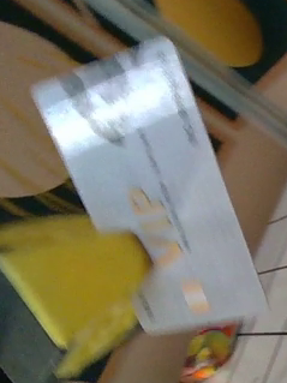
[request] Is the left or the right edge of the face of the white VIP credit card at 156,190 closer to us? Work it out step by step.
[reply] Normal (right, down, forward): x=-0.63, y=0.21, z=-0.74
Result: Right
